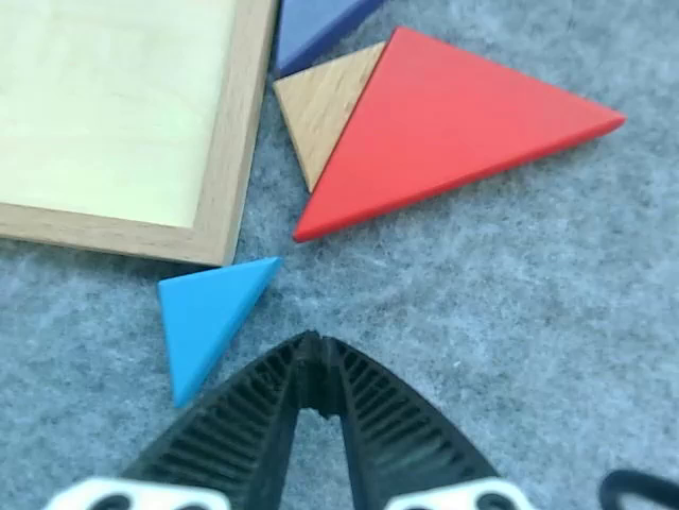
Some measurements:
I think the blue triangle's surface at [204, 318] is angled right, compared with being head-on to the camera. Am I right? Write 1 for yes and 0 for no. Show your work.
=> Normal (right, down, forward): x=-0.10, y=-0.14, z=-0.99
Result: 0
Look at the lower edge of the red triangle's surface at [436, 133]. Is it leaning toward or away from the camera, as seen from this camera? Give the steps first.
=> Normal (right, down, forward): x=-0.09, y=-0.16, z=-0.98
Result: Toward
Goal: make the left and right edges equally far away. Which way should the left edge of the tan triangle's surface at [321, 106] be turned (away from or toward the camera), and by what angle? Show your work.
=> Normal (right, down, forward): x=-0.11, y=-0.14, z=-0.98
Result: Turn it 9 deg toward the camera
